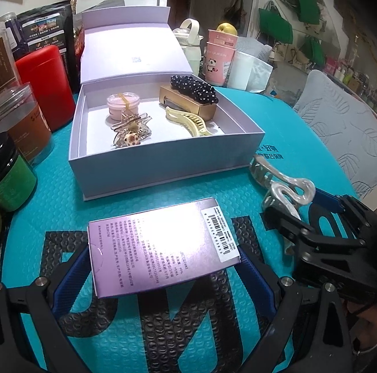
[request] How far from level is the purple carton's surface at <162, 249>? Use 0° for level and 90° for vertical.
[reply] 4°
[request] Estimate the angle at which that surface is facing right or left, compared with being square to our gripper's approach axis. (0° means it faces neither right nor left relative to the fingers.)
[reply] right by 2°
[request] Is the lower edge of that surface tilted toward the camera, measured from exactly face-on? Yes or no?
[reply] yes
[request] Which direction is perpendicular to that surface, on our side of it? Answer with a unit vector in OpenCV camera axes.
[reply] (0.16, -0.54, -0.83)
